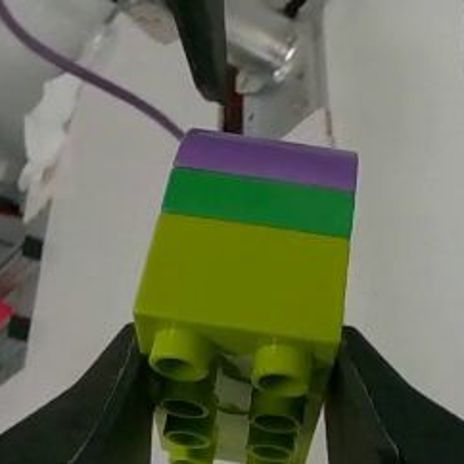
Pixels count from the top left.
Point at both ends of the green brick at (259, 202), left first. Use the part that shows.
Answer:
(165, 189) and (353, 215)
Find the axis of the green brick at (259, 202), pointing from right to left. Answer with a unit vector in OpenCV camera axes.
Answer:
x=-0.99, y=-0.14, z=0.09
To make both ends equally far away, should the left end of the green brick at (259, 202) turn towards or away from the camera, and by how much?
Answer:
turn it towards the camera by 3 degrees
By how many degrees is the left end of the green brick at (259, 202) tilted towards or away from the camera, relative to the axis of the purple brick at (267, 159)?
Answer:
0 degrees
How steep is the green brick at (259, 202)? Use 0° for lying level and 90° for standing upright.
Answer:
52 degrees
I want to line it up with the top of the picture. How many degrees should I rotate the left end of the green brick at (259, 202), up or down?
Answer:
turn it down by 8 degrees
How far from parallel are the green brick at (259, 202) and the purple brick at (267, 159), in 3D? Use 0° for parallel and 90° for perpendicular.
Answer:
0 degrees
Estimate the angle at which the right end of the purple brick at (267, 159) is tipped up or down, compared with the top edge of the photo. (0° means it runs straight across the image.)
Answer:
down by 8 degrees
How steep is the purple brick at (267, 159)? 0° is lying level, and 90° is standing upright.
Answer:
53 degrees
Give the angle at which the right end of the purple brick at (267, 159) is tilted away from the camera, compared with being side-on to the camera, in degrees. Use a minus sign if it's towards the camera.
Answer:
-3
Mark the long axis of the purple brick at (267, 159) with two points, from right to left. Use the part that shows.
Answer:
(358, 172) and (177, 146)
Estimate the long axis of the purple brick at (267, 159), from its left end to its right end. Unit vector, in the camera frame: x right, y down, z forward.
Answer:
x=0.99, y=0.14, z=-0.08
